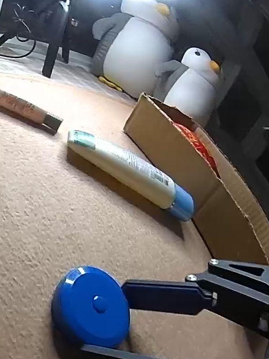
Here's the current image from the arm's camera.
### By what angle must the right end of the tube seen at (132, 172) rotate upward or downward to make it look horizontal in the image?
Turn it 34° up

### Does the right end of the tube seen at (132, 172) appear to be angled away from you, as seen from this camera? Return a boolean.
True

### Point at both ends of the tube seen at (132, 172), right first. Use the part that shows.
(191, 217) and (68, 134)

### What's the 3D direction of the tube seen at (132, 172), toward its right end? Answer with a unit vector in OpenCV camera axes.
(0.82, 0.49, 0.29)

